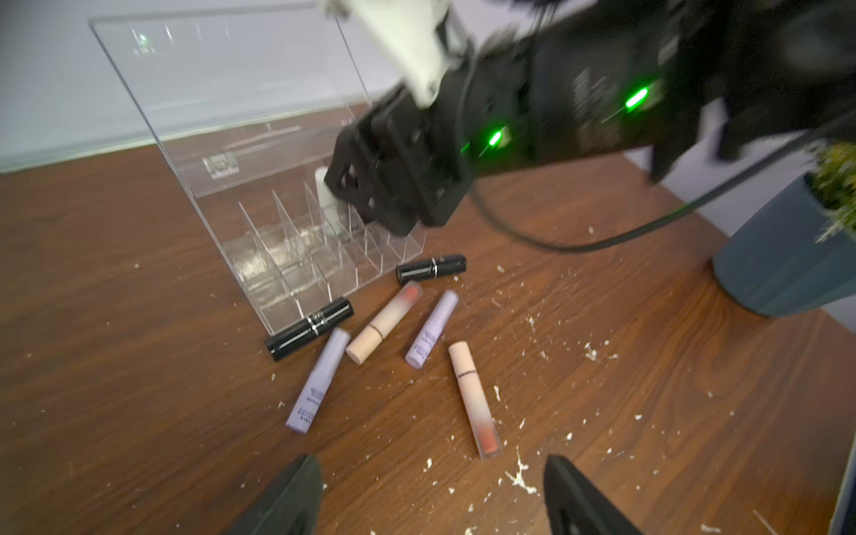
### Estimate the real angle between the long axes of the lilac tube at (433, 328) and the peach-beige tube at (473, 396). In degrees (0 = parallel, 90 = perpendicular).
44°

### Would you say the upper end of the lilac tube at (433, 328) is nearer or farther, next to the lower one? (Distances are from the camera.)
farther

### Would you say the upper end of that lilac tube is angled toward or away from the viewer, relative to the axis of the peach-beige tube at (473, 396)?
away

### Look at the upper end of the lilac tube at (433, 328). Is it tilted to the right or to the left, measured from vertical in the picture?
right

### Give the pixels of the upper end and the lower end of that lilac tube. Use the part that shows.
(453, 291) and (411, 365)

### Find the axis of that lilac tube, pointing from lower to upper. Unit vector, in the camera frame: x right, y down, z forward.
[0.47, -0.65, 0.59]

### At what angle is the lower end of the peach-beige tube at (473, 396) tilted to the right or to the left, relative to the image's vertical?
right by 17°

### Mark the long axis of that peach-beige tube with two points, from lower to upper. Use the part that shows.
(491, 456) and (457, 342)

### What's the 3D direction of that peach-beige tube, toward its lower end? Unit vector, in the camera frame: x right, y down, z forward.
[0.26, 0.83, -0.49]

